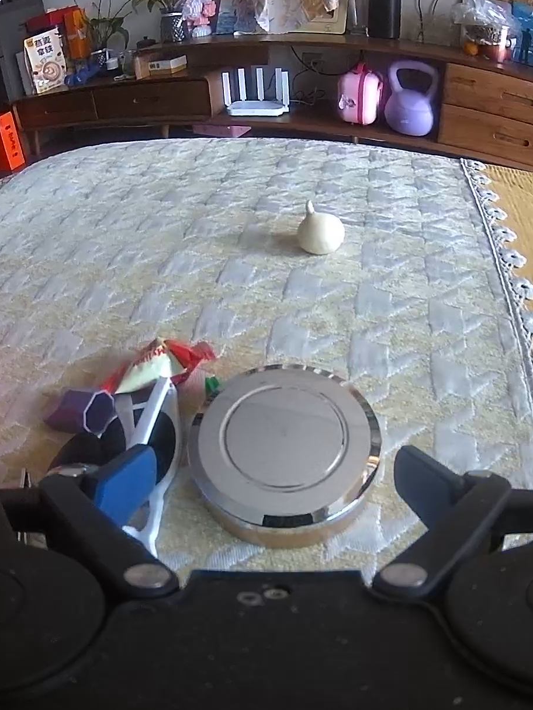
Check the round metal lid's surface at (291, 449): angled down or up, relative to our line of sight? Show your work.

Normal (right, down, forward): x=-0.07, y=-0.65, z=-0.75
Result: Up

